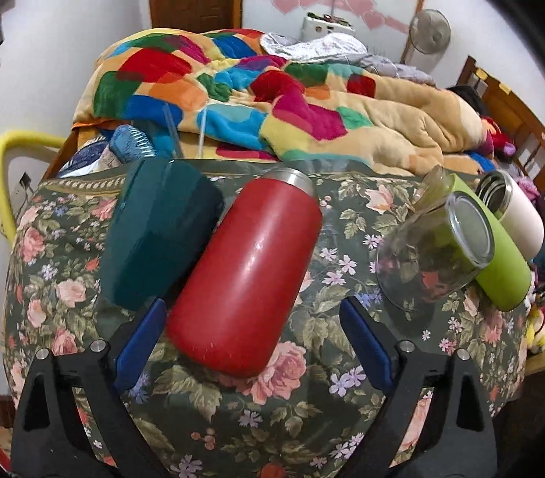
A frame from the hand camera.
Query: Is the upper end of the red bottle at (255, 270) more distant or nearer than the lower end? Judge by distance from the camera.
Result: More distant.
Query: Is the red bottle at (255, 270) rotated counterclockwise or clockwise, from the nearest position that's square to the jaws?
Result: Clockwise.
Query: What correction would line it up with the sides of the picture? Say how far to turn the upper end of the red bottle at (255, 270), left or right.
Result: Turn it left by 24°.
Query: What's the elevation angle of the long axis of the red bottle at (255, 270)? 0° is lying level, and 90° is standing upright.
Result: 1°.
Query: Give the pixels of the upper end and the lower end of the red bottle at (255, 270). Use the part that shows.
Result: (298, 170) and (210, 368)
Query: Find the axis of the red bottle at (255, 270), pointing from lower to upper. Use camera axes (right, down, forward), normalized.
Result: x=0.36, y=-0.83, z=0.42
